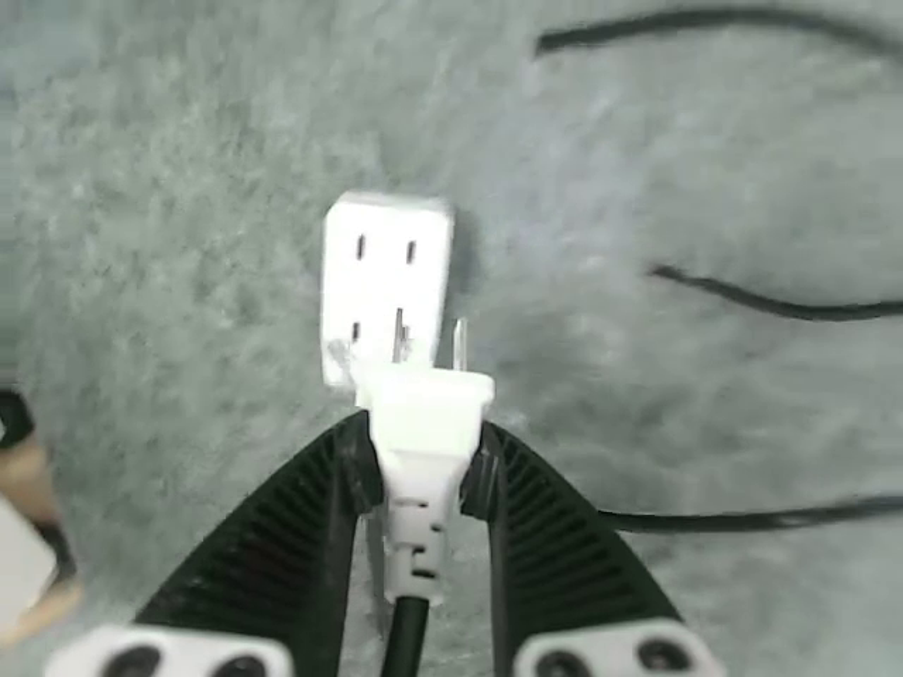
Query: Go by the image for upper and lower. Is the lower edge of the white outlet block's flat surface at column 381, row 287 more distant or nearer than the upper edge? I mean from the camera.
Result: more distant
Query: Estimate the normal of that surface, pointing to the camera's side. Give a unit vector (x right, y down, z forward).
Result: [0.04, 0.39, -0.92]
